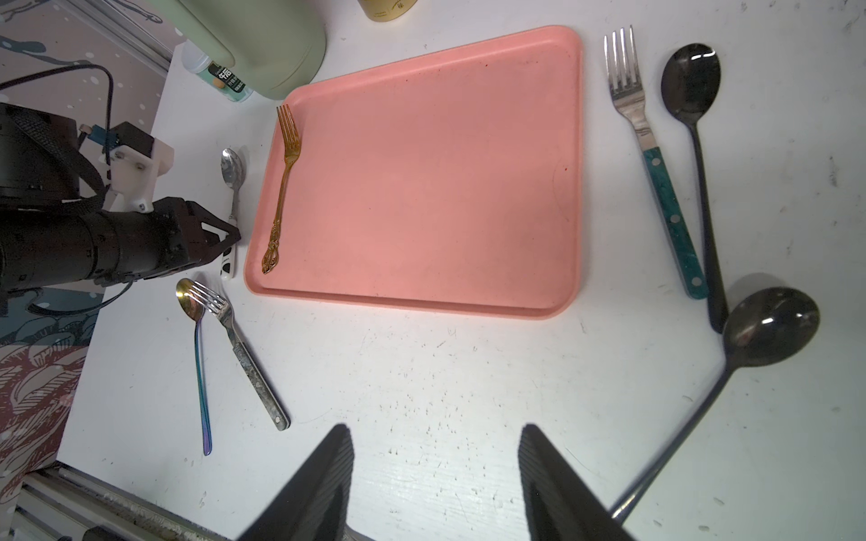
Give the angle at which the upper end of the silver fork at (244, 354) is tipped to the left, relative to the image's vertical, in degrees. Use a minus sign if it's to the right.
28

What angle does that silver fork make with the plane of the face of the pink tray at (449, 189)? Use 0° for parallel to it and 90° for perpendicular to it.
2 degrees.

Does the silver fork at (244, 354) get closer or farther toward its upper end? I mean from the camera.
Farther.

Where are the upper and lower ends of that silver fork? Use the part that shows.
(203, 277) and (283, 430)

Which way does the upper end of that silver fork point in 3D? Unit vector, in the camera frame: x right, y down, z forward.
(-0.67, -0.61, 0.43)

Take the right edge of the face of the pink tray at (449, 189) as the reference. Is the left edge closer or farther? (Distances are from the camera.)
Farther.

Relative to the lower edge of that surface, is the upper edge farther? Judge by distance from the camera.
Yes.

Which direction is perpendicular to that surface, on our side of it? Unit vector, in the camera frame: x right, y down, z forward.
(-0.35, -0.21, -0.91)

